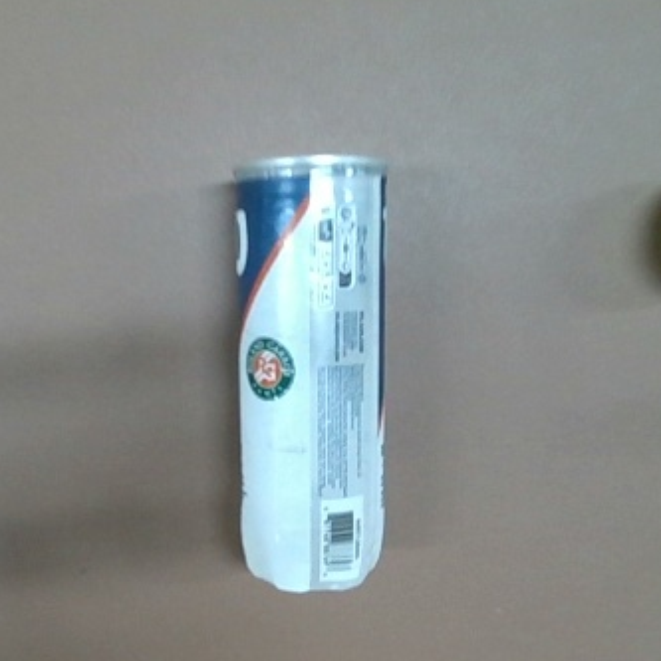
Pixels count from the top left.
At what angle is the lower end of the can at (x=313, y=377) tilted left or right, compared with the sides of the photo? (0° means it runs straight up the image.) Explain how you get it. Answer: Ends: lower (x=311, y=591); upper (x=316, y=156)
Result: 1° left
